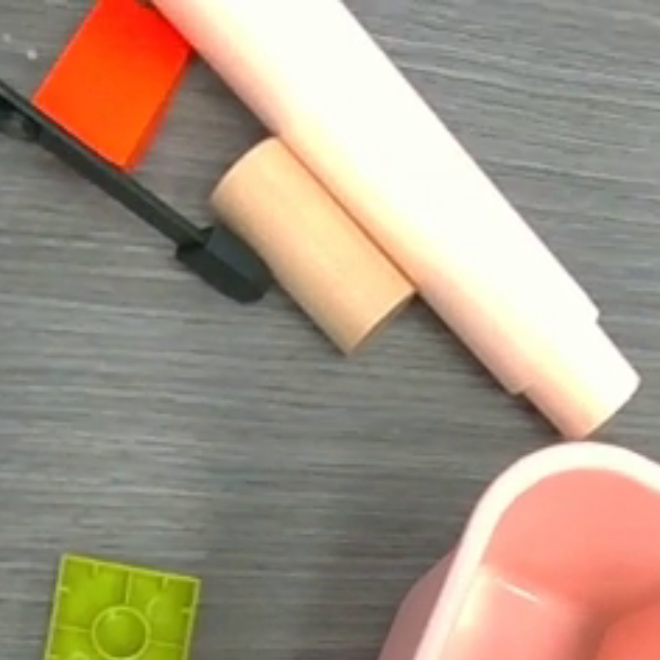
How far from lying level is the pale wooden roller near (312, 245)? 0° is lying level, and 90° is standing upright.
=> 1 degree
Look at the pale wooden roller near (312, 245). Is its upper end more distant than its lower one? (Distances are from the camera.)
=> Yes
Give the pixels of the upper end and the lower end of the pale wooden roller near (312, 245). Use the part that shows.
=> (240, 159) and (381, 326)
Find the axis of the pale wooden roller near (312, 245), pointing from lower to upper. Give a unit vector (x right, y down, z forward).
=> (-0.65, -0.75, 0.12)
